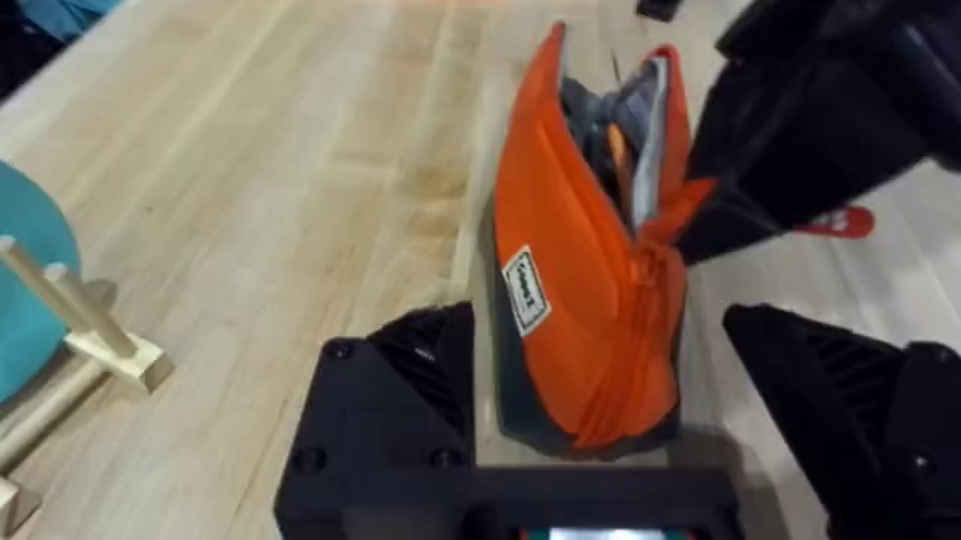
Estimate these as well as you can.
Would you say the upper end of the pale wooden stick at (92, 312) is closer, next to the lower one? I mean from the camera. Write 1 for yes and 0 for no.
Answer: 1
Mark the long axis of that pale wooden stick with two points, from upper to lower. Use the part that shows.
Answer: (50, 265) and (131, 356)
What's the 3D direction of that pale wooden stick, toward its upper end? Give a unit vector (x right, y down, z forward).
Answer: (0.04, -0.64, -0.77)
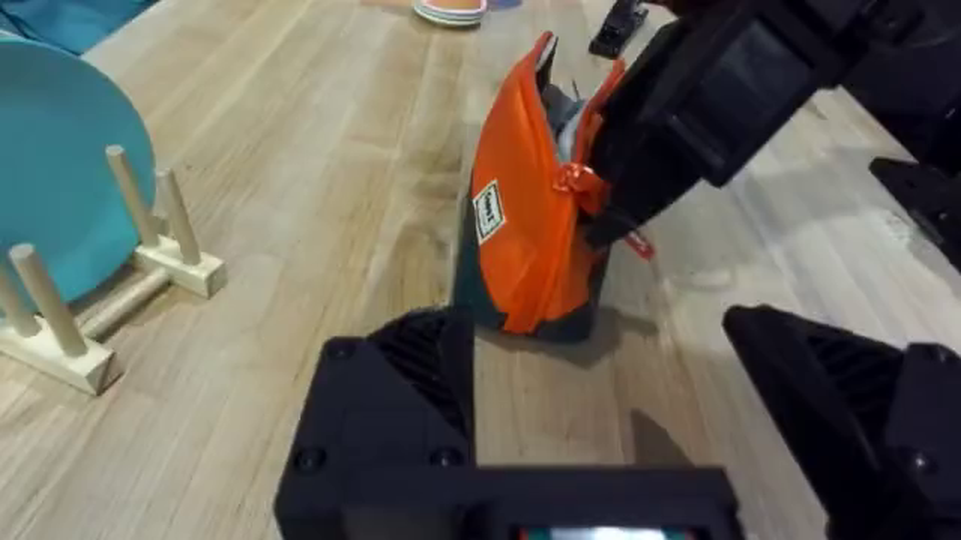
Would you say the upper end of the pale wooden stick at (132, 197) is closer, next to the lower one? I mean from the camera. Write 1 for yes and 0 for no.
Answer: 1
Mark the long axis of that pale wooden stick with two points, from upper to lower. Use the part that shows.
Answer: (110, 145) and (153, 246)
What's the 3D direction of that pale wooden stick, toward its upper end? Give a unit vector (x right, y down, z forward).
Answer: (0.08, -0.74, -0.67)
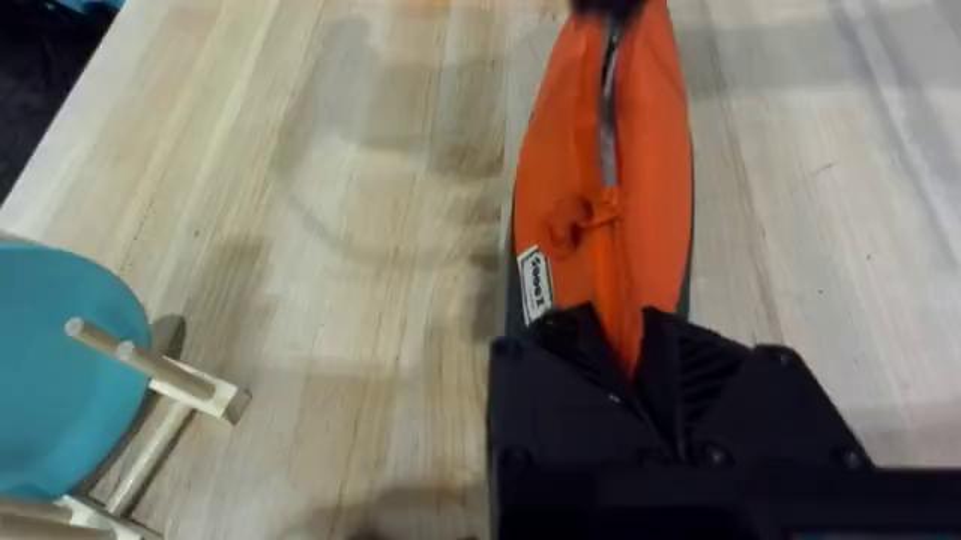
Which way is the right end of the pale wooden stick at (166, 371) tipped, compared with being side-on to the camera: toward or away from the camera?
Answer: Away.
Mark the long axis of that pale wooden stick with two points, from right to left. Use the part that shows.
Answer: (213, 394) and (117, 347)
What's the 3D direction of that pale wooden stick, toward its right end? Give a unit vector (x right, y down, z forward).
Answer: (0.09, 0.46, 0.88)
